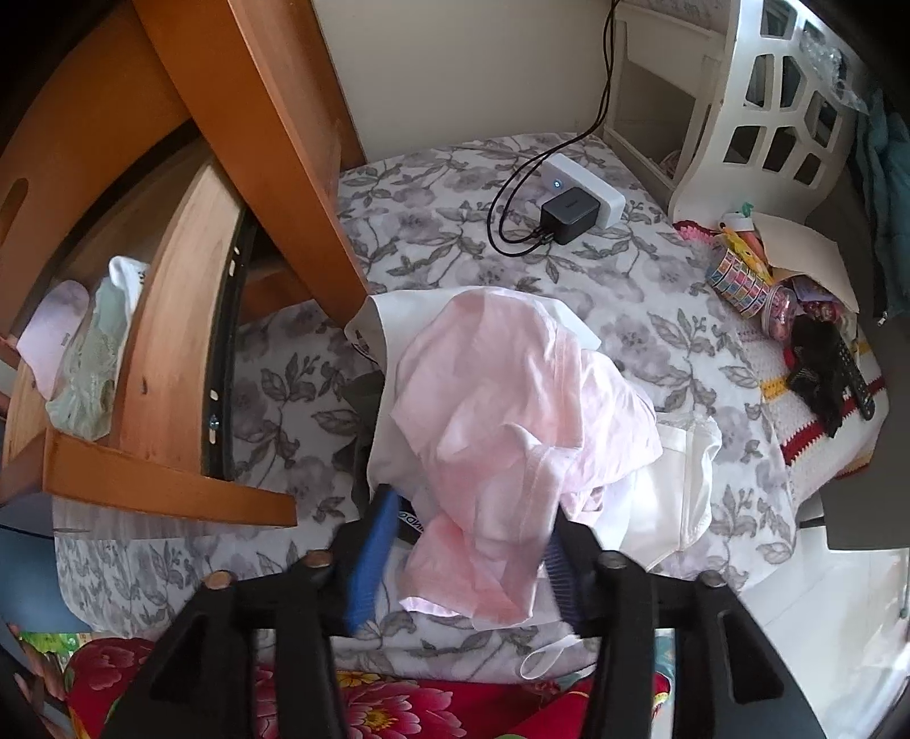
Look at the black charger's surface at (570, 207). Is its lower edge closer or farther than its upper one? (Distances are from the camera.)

Closer.

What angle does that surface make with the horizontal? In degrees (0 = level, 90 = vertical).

6 degrees.

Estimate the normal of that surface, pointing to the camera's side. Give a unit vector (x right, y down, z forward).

(-0.12, -0.31, -0.94)

